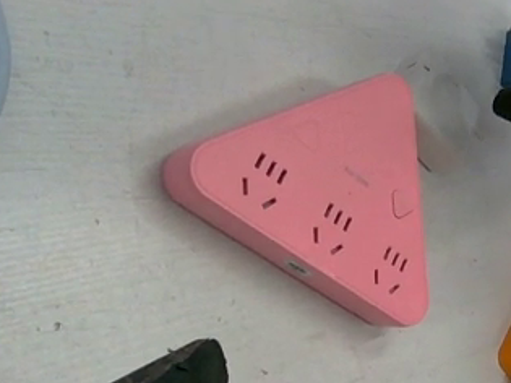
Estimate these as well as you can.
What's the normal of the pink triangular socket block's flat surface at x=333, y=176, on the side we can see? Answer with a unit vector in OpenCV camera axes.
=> x=0.46, y=-0.11, z=-0.88
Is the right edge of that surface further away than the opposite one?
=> Yes
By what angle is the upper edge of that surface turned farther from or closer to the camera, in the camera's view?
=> 9° farther
